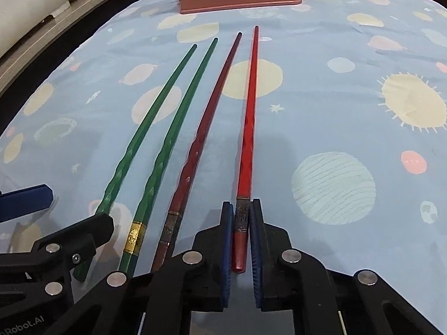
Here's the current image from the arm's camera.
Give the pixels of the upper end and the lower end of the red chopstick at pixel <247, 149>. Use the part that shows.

<256, 25> and <237, 272>

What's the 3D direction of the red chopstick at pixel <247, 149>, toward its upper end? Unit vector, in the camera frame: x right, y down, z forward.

(0.12, -0.84, 0.53)

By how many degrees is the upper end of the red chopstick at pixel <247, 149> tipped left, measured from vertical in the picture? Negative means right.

-5

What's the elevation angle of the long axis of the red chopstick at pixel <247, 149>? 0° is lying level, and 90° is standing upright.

1 degree

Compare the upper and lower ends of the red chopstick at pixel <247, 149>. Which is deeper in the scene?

the upper end

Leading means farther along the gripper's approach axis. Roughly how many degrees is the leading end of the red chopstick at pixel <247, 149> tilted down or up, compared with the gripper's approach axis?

up by 39 degrees

